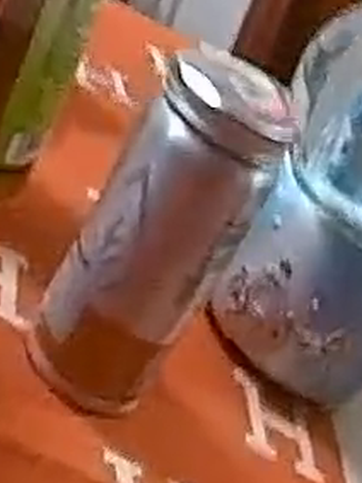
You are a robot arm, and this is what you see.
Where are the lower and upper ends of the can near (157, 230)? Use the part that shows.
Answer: (64, 398) and (235, 55)
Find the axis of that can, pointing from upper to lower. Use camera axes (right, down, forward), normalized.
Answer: (-0.47, 0.81, 0.34)
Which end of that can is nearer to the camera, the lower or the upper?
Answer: Upper.
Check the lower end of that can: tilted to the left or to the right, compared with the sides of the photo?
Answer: Left.
